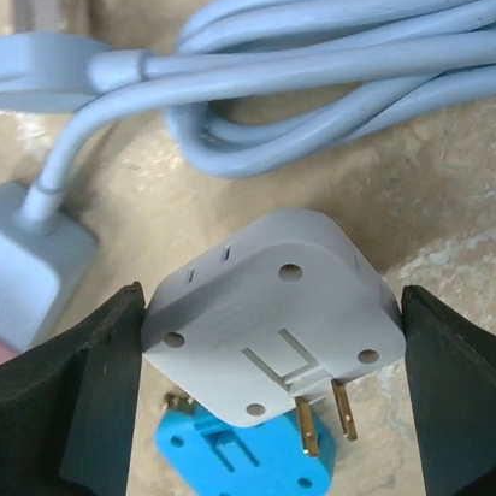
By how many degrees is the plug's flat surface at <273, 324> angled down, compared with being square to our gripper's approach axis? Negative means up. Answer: -13
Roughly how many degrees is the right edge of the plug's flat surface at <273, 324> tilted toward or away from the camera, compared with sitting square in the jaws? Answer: 1 degree toward
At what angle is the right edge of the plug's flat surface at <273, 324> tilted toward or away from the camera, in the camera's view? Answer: 2 degrees toward
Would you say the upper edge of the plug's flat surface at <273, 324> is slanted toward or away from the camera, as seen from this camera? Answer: Toward
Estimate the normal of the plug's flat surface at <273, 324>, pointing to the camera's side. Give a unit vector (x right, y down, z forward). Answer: x=-0.07, y=0.61, z=-0.79
